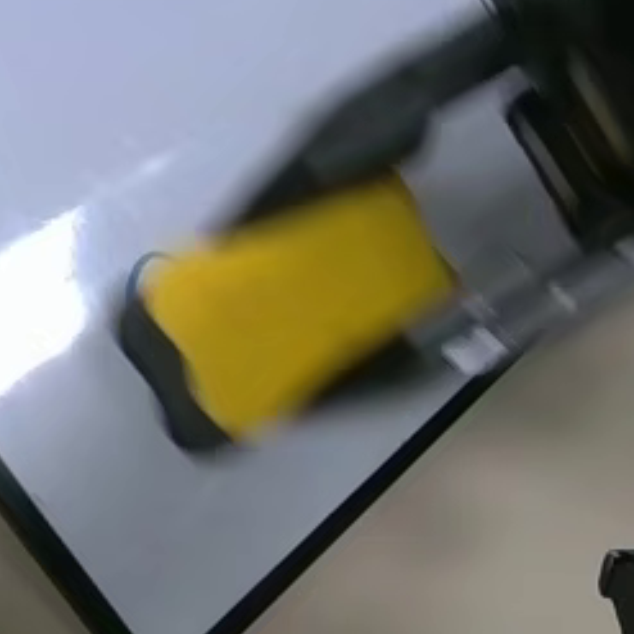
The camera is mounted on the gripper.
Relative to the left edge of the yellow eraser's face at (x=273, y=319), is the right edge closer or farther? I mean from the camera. Farther
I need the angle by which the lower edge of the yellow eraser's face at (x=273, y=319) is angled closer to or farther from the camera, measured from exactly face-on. 4 degrees closer
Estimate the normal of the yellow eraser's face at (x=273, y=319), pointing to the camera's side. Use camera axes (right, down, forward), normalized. x=0.23, y=-0.07, z=-0.97
